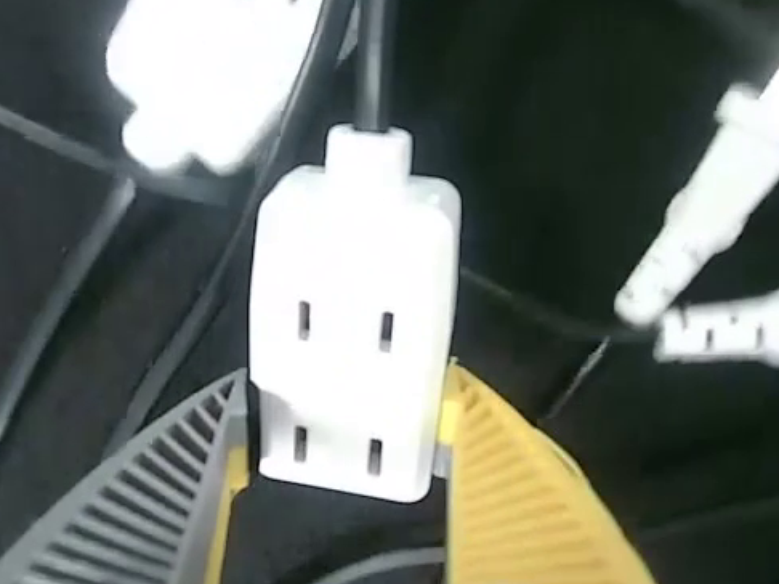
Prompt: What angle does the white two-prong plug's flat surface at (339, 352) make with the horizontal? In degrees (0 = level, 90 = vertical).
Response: 12°.

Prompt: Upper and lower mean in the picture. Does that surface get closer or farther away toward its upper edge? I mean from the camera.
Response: Closer.

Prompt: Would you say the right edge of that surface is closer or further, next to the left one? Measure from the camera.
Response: Closer.

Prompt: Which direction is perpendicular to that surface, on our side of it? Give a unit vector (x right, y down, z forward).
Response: (-0.16, 0.36, -0.92)

